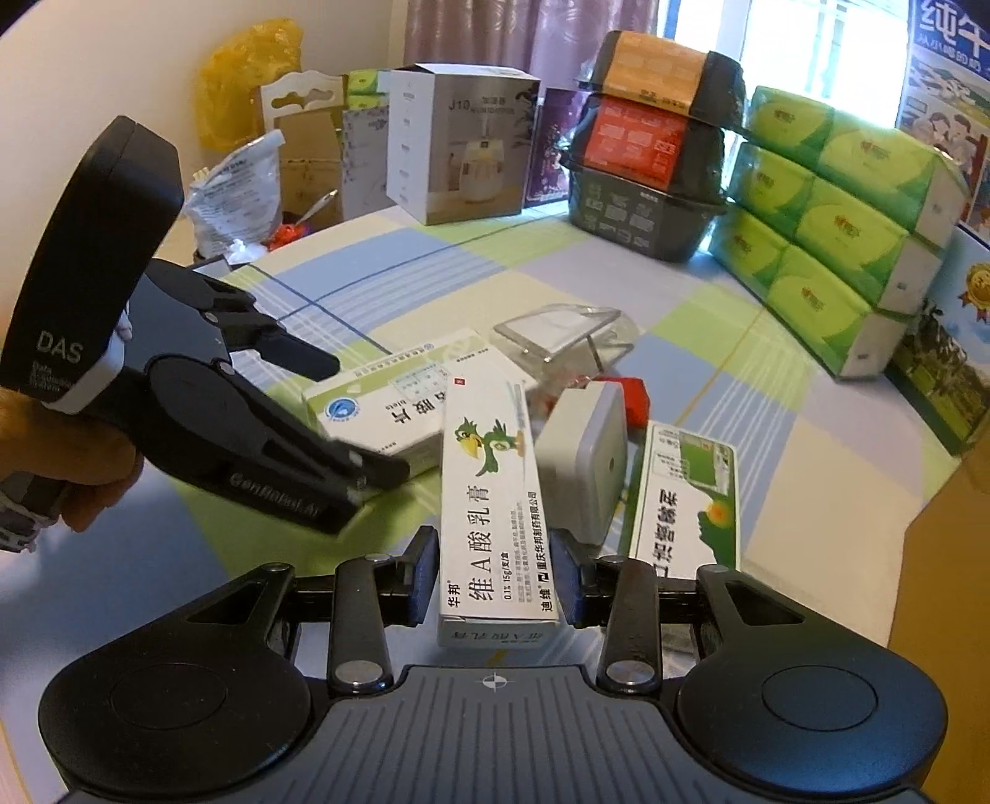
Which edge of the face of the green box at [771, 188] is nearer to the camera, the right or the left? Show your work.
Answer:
Normal (right, down, forward): x=-0.98, y=0.02, z=-0.21
Result: right
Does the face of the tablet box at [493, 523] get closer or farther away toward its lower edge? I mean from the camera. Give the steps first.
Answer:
Normal (right, down, forward): x=0.05, y=-0.73, z=-0.68
Result: closer
